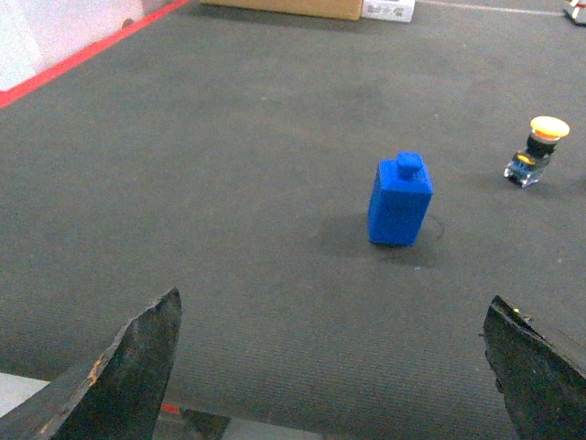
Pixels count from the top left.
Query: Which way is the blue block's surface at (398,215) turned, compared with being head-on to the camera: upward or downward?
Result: downward
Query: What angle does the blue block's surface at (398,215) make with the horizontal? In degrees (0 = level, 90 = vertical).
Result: 88 degrees
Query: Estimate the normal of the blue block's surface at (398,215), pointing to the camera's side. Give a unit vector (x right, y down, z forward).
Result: (-0.09, 0.68, -0.73)
